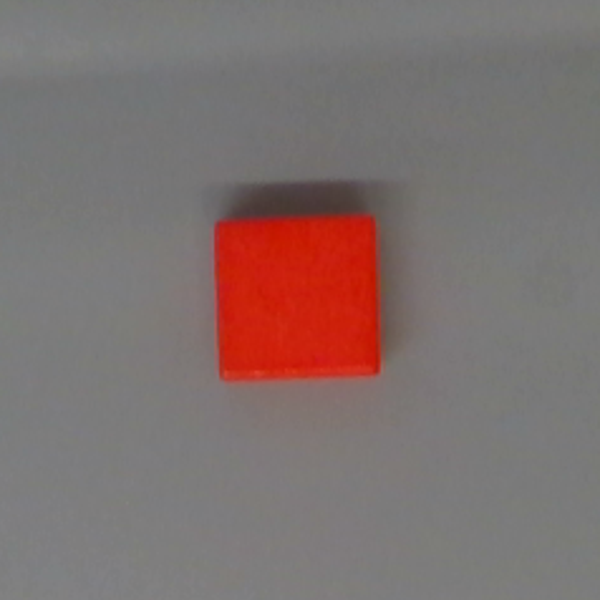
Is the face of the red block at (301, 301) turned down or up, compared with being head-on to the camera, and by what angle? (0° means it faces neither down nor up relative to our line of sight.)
4 deg up

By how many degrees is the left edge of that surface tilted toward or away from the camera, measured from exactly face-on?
1 deg toward the camera

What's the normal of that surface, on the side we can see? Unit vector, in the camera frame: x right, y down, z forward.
[0.02, -0.07, -1.00]

